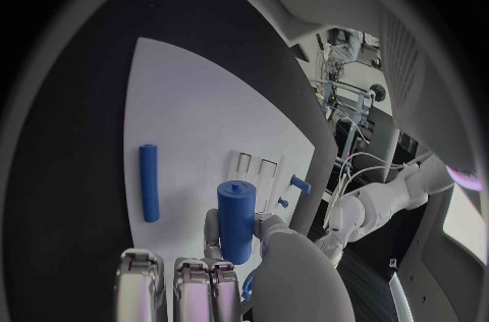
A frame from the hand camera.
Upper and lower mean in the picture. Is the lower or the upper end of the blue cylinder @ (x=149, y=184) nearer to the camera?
Upper

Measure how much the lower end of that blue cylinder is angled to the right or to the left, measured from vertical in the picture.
5 deg right

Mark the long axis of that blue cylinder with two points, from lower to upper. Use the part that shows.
(x=153, y=222) and (x=147, y=145)

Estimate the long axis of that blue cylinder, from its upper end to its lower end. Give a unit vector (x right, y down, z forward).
(-0.18, 0.98, 0.12)

